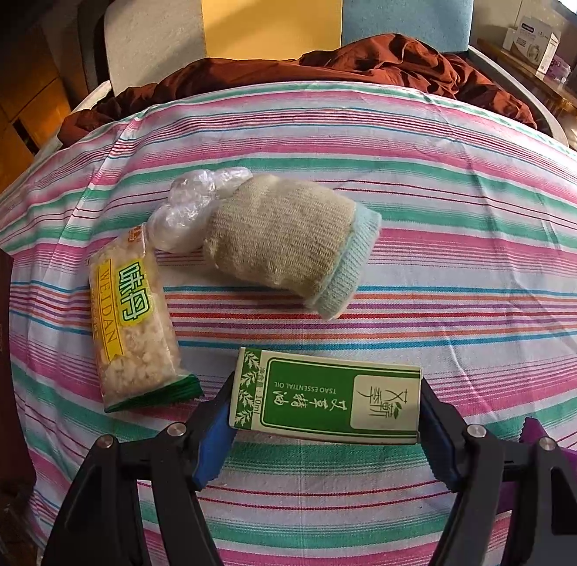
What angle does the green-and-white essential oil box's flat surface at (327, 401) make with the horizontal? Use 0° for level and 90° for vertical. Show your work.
Normal (right, down, forward): [-0.11, -0.46, -0.88]
Up: [-0.09, -0.41, -0.91]
Result: 3°.
